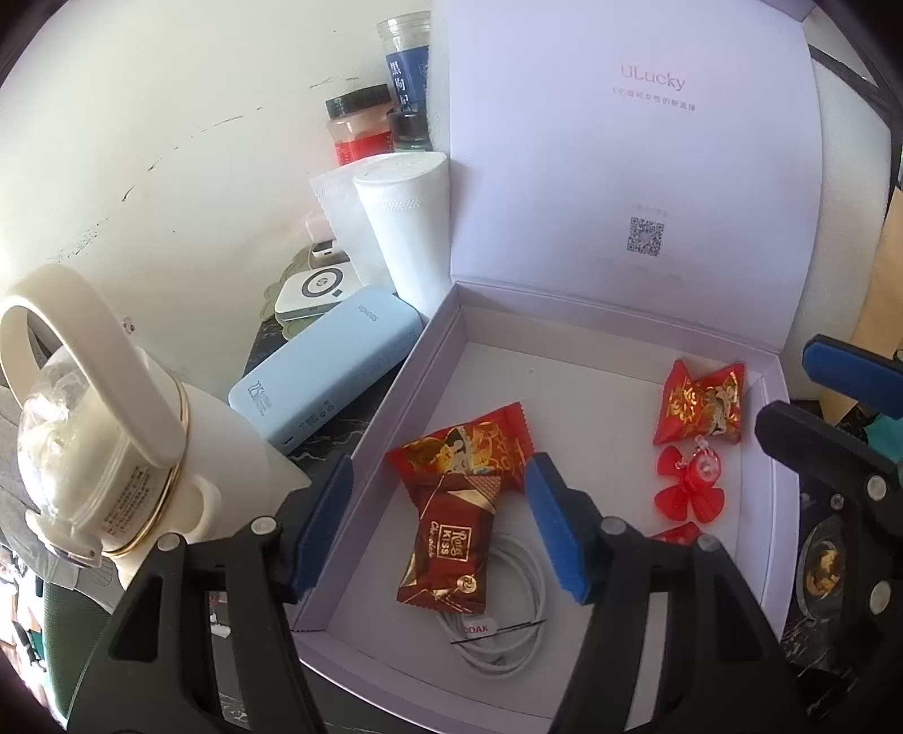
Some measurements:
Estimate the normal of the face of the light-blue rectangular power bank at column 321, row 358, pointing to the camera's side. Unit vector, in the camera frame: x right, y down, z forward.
(-0.11, -0.59, -0.80)
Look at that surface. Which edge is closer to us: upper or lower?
Lower
